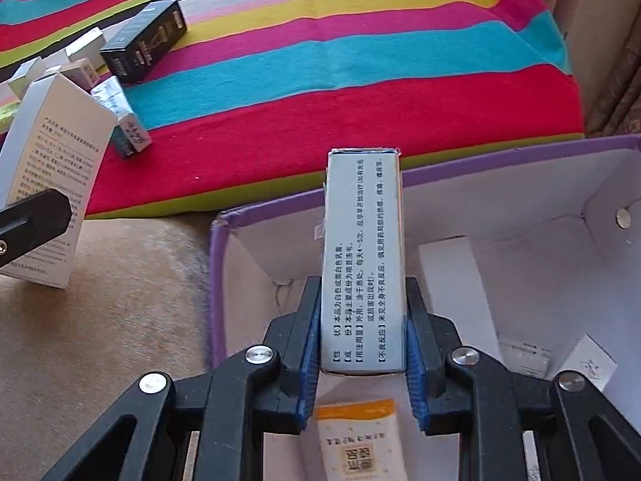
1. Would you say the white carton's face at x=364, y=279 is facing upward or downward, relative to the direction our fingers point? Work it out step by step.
Normal (right, down, forward): x=-0.10, y=-0.33, z=-0.94
Fingers: x=0.10, y=-0.38, z=0.92
Result: Up
